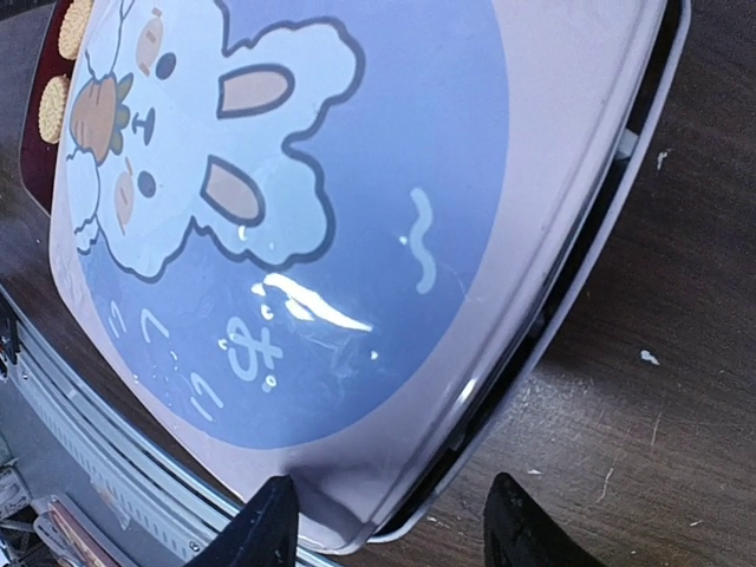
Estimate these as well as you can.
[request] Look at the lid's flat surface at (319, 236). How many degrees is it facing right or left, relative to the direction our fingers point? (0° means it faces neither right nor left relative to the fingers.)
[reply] Left by 22°
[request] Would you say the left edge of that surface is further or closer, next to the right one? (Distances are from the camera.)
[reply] Further
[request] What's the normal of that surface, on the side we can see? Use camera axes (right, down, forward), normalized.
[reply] [-0.38, 0.16, -0.91]
